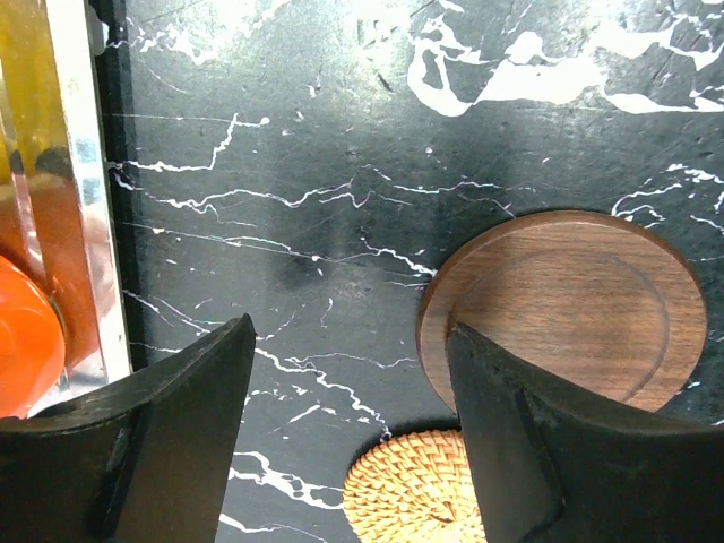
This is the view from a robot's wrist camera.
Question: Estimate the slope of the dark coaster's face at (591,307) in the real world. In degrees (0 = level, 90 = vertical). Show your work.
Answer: Normal (right, down, forward): [-0.16, 0.43, -0.89]
Up: [-0.15, 0.43, -0.89]
Result: 1 degree

